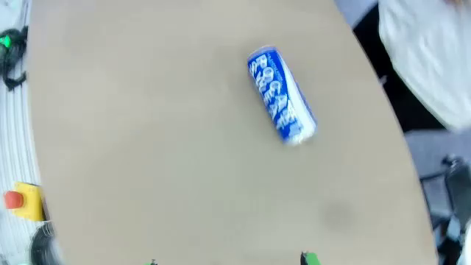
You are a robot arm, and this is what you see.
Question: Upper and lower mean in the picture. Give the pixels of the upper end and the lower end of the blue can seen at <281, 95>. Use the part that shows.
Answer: <257, 49> and <303, 141>

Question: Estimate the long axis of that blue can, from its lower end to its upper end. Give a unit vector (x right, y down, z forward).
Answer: [-0.40, -0.90, 0.16]

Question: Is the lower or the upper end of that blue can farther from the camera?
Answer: The upper end.

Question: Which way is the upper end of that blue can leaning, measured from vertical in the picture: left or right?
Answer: Left.

